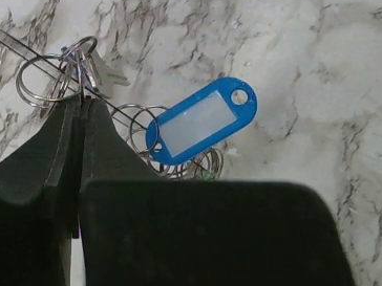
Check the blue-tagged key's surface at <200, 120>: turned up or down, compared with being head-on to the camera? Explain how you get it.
Normal (right, down, forward): x=-0.10, y=-0.10, z=-0.99
Result: up
